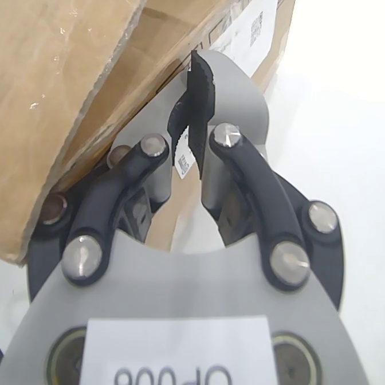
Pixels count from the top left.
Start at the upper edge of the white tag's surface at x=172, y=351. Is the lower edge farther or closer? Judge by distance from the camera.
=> Closer
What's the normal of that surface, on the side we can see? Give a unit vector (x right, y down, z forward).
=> (0.02, -0.59, -0.81)
